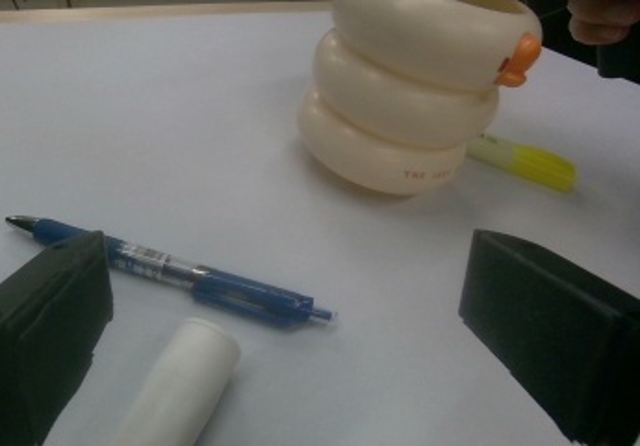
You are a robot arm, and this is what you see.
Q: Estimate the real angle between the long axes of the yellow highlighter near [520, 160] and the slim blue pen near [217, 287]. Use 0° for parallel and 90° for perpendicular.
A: 10°
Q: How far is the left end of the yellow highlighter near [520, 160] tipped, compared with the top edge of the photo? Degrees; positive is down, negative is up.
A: -20
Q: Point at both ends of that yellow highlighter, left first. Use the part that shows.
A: [470, 141] and [576, 180]
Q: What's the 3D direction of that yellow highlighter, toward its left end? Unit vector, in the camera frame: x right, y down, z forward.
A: (-0.91, -0.41, 0.05)
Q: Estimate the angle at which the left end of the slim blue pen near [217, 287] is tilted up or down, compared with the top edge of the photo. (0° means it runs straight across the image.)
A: up by 19°
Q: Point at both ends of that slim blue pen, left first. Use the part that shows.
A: [102, 248] and [331, 325]
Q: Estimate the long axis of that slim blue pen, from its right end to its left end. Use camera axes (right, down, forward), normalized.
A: (-0.95, -0.30, -0.07)
